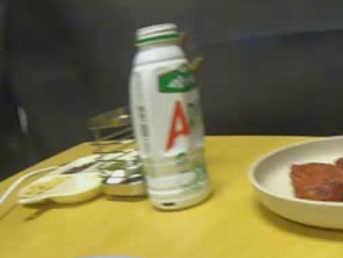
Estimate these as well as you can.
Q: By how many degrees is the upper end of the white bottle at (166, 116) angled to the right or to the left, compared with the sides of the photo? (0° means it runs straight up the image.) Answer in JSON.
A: {"direction": "left", "degrees": 8}
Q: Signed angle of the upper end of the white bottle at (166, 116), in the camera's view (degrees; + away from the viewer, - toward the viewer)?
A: -4
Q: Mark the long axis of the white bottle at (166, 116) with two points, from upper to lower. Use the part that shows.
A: (158, 24) and (183, 209)
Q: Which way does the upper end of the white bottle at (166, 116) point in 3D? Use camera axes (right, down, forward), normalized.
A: [-0.16, -0.98, -0.09]
